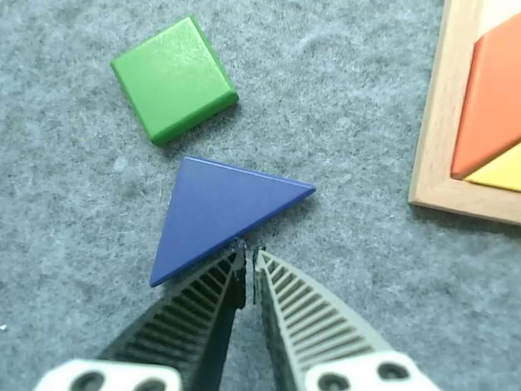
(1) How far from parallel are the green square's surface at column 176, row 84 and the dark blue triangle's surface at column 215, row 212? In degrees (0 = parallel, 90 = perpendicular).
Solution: 1°.
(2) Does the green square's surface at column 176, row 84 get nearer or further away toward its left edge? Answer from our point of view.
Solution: Further away.
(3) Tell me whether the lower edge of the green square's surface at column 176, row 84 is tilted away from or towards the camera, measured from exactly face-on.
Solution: Towards the camera.
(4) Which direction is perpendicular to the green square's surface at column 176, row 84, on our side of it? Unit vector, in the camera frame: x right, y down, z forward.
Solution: [-0.10, -0.12, -0.99]
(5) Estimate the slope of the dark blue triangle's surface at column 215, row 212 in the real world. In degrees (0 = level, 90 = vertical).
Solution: 0°.
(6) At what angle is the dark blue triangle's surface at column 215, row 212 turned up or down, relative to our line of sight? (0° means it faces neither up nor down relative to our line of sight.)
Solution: Up by 4°.
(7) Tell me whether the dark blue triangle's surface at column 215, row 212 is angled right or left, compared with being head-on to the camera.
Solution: Left.
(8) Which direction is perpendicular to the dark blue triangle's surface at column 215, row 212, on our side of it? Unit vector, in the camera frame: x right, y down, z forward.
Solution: [-0.11, -0.12, -0.99]
